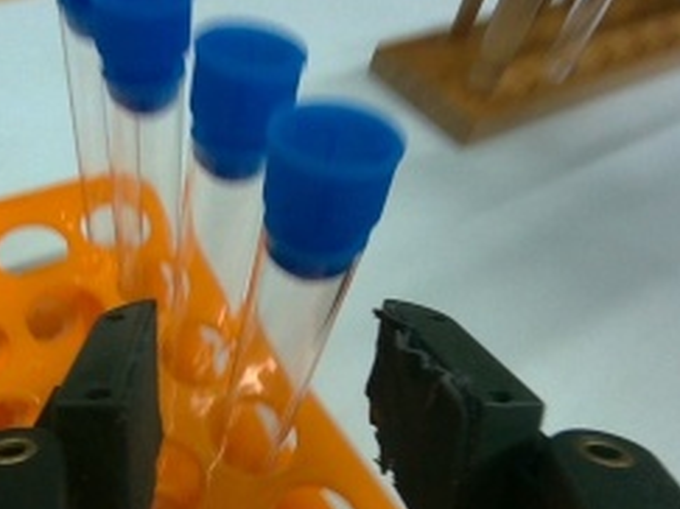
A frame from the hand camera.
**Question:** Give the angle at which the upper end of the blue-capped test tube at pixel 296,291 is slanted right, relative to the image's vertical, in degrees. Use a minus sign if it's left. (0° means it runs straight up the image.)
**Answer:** 15

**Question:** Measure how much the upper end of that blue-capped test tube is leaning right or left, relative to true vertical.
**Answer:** Left by 2 deg

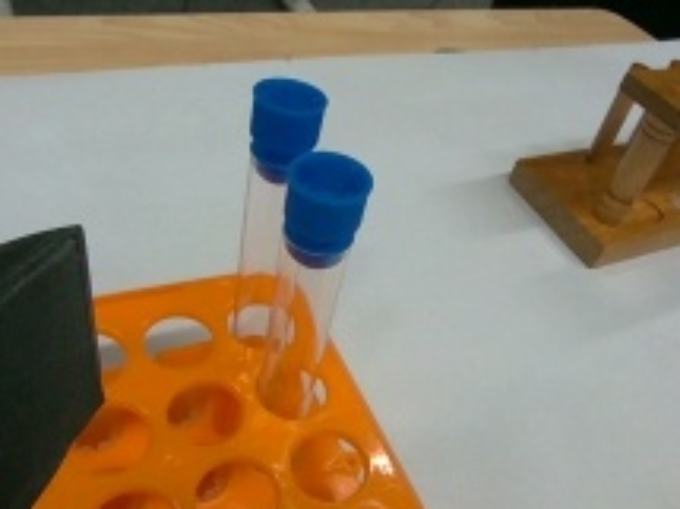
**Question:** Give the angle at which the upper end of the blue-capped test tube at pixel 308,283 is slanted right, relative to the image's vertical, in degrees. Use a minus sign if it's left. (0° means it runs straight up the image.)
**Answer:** 12

